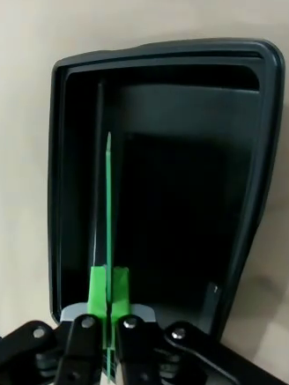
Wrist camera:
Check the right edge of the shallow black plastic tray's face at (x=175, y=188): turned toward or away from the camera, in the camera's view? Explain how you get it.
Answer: Normal (right, down, forward): x=-0.70, y=0.12, z=-0.70
Result: toward
